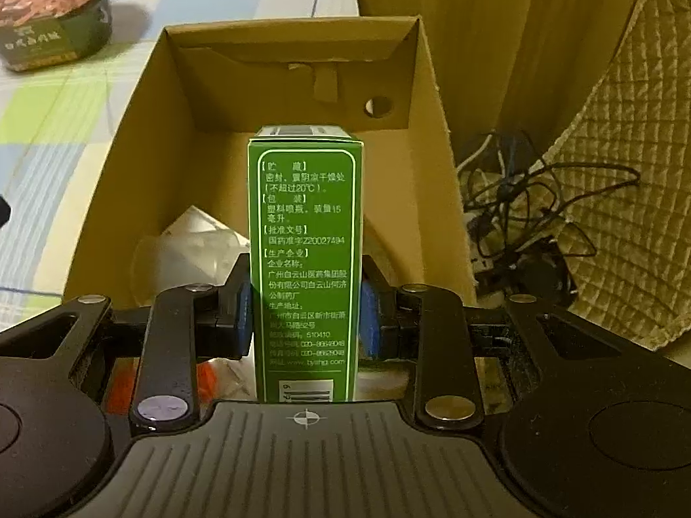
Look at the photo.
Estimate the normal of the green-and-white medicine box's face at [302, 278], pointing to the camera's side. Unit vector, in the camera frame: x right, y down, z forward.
x=0.13, y=0.31, z=-0.94
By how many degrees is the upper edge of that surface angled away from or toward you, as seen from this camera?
20 degrees toward
